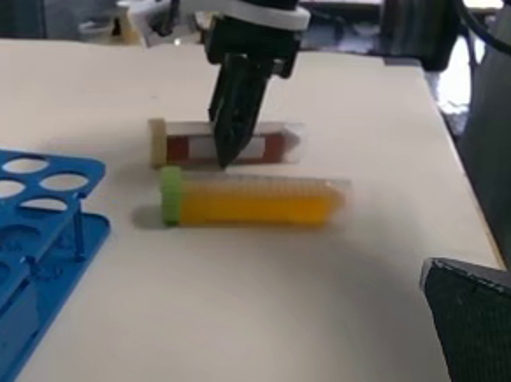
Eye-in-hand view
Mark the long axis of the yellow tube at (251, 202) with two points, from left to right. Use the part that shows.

(159, 198) and (346, 206)

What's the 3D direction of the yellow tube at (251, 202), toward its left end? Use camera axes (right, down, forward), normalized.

(-0.99, -0.05, -0.13)

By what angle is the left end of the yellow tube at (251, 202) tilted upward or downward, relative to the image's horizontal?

up by 3°

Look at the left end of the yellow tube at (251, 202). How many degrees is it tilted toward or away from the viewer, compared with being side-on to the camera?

toward by 8°

